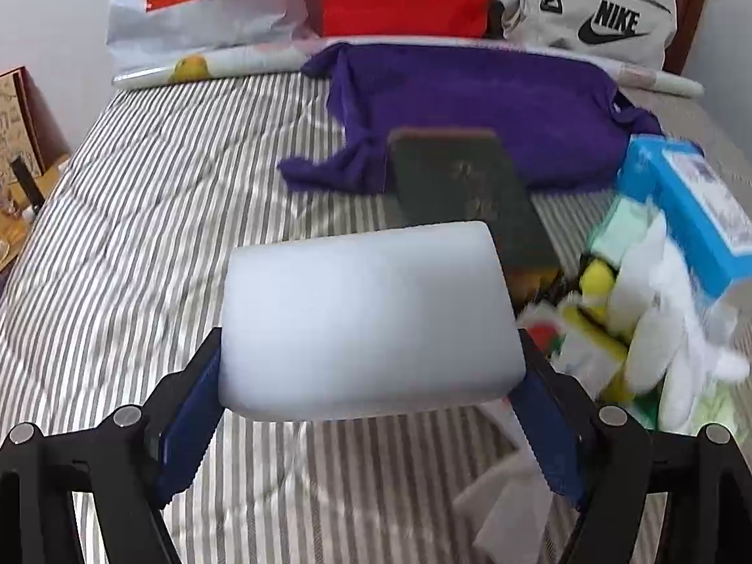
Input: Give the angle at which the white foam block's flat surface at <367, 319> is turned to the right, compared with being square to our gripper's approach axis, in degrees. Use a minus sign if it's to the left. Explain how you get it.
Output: Normal (right, down, forward): x=-0.03, y=-0.38, z=-0.93
Fingers: x=-0.03, y=-0.39, z=0.92
Result: -5
